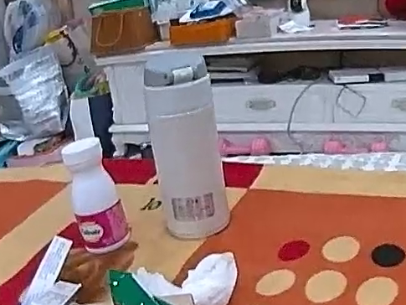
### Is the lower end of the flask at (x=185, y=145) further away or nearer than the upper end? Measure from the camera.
Further away

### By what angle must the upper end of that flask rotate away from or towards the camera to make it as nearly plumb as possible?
Turn it 1° towards the camera

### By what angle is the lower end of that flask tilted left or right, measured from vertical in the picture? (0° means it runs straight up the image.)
8° right

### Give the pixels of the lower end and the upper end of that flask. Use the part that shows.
(x=200, y=239) and (x=172, y=50)

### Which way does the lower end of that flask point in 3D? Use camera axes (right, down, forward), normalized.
(0.14, 0.94, 0.32)

